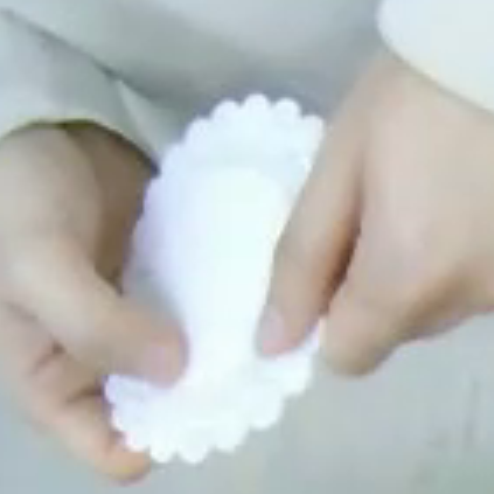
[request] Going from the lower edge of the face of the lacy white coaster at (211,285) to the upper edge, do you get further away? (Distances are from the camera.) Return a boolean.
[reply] true
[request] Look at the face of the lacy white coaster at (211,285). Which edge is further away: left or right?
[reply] left
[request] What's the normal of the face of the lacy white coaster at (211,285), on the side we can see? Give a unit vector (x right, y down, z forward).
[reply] [-0.52, -0.33, -0.79]
